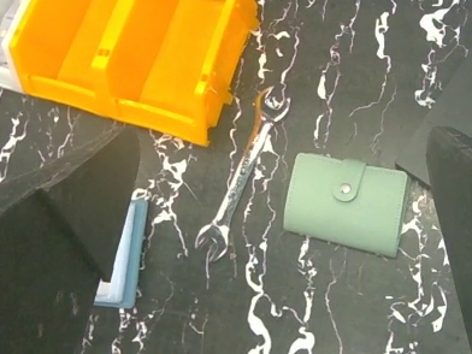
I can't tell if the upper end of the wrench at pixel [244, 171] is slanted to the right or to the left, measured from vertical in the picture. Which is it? Right
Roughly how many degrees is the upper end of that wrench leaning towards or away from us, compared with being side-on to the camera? Away by 2°
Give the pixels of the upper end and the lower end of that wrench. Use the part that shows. [281, 86] and [204, 261]
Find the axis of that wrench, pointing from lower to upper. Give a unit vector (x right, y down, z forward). x=0.40, y=-0.92, z=0.02
